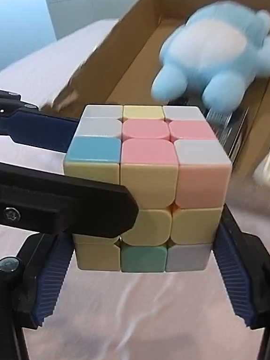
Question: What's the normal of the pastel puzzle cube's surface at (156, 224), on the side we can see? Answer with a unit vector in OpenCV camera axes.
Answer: x=0.01, y=0.61, z=-0.80

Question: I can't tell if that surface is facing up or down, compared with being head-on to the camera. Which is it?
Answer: Down

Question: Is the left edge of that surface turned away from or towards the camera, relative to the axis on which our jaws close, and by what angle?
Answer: 1° towards

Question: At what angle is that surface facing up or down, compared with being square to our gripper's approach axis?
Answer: 12° down

